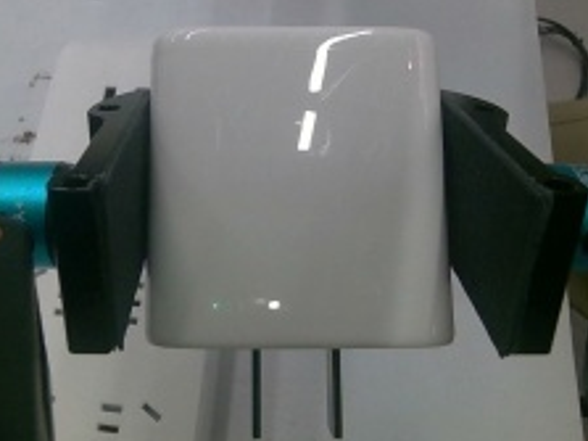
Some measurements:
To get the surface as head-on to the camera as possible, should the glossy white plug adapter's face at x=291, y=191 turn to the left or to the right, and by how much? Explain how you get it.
Normal (right, down, forward): [0.08, -0.01, -1.00]
Result: Turn it 4 deg left.
